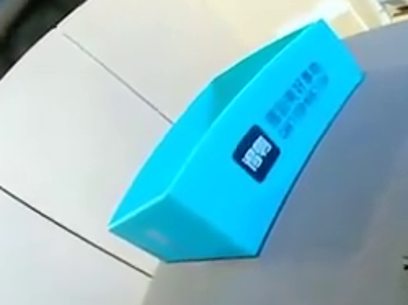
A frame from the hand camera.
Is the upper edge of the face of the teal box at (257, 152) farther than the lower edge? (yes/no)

Yes

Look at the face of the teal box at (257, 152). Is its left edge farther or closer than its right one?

Closer

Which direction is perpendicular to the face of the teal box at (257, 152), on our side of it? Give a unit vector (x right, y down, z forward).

x=0.46, y=-0.22, z=-0.86

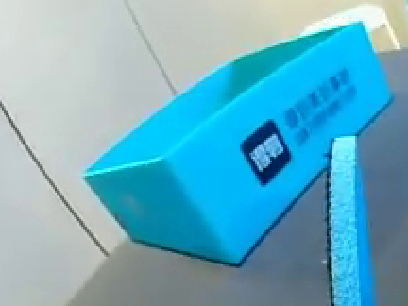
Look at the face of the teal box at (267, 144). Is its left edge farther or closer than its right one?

Closer

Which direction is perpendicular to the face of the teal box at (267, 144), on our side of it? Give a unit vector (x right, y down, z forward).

x=0.52, y=-0.06, z=-0.85

